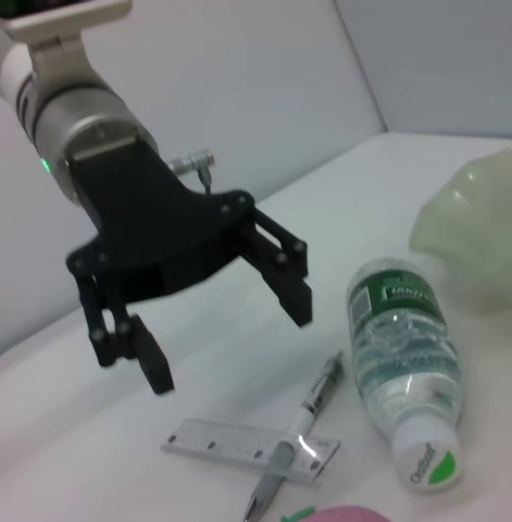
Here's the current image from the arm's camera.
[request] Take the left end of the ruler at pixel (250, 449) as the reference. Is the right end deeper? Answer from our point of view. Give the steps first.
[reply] Ends: right (336, 468); left (164, 431)
Axis, left to right (right, down, forward): x=0.62, y=-0.09, z=-0.78
Result: no
